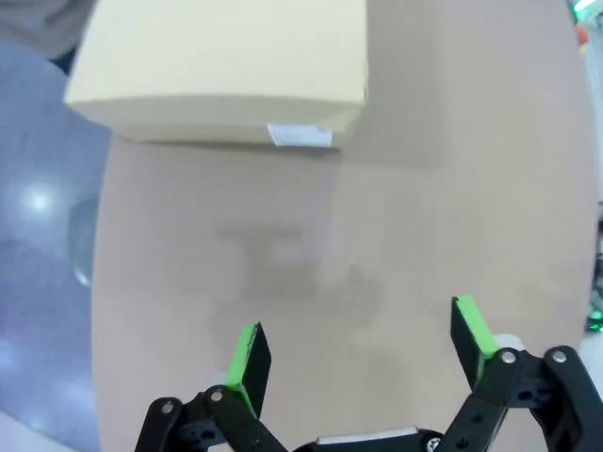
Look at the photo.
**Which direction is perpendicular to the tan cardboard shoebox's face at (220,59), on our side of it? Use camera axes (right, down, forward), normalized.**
(0.03, -0.06, -1.00)

